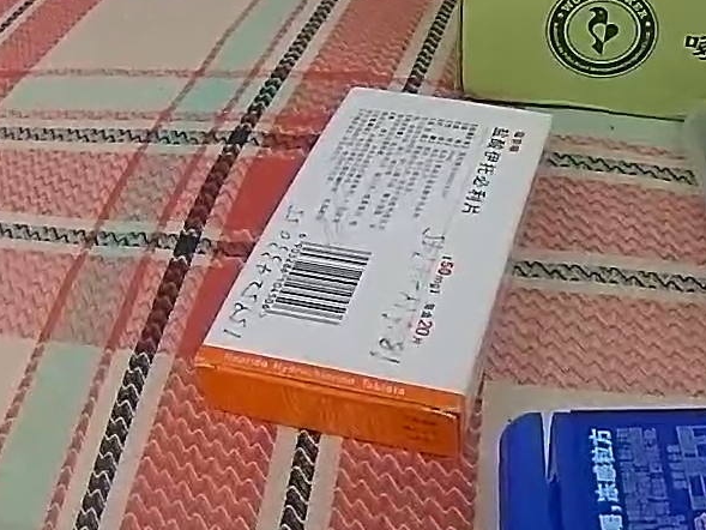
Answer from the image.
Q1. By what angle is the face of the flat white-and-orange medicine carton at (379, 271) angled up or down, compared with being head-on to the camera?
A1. 45 degrees up

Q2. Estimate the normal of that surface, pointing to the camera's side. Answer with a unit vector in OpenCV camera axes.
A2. [-0.10, -0.71, -0.70]

